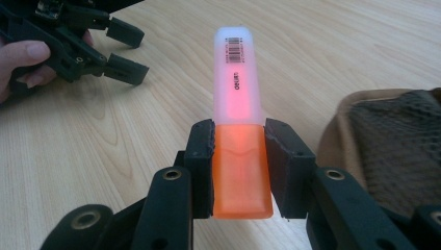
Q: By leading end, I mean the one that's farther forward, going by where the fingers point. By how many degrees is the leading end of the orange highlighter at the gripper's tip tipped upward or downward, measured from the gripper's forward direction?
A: upward by 45°
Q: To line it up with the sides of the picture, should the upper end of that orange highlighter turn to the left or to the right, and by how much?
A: turn it to the right by 3°
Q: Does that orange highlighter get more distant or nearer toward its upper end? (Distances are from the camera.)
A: more distant
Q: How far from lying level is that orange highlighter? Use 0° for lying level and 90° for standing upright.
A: 10°
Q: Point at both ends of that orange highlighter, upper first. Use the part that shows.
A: (x=232, y=26) and (x=244, y=218)
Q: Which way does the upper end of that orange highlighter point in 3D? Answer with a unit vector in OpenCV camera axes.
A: [-0.02, -0.89, 0.46]
